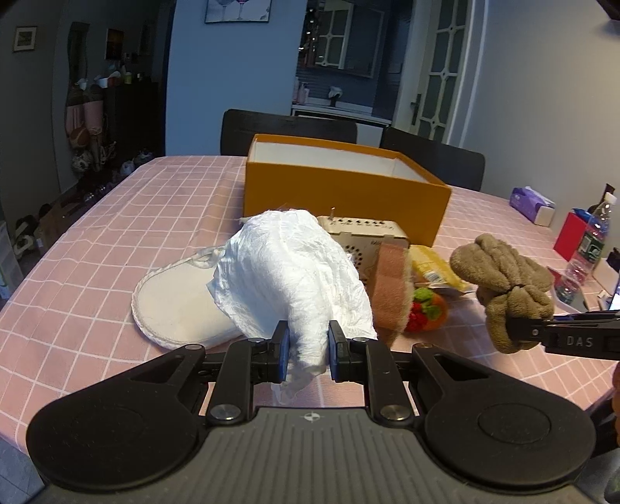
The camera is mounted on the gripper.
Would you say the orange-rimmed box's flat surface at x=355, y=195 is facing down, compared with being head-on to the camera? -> yes
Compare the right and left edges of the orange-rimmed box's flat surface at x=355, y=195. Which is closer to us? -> the left edge
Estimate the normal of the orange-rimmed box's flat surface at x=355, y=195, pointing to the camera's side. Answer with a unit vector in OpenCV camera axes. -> x=0.12, y=0.57, z=-0.82
